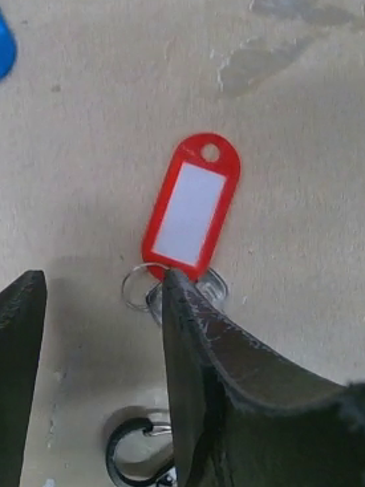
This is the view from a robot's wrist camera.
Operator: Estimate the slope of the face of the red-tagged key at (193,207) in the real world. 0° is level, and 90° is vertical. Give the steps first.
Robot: Normal (right, down, forward): x=0.16, y=0.05, z=-0.99
Up: x=0.17, y=0.10, z=-0.98
Result: 3°
